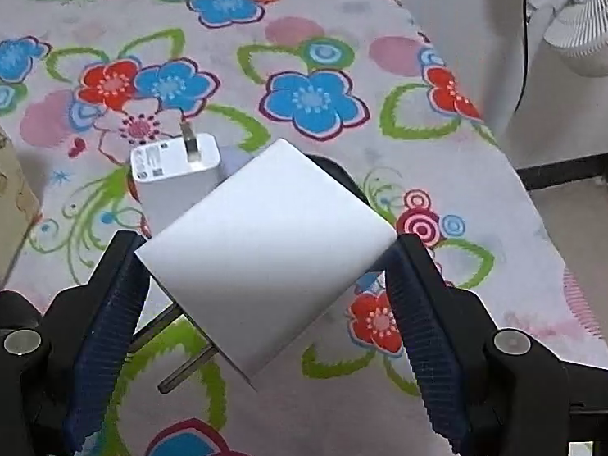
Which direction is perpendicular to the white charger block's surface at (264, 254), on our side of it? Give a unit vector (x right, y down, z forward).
x=-0.01, y=-0.46, z=-0.89
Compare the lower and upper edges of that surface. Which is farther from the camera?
Upper.
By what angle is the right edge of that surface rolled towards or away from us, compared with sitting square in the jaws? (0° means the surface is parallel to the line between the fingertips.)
4 degrees towards.
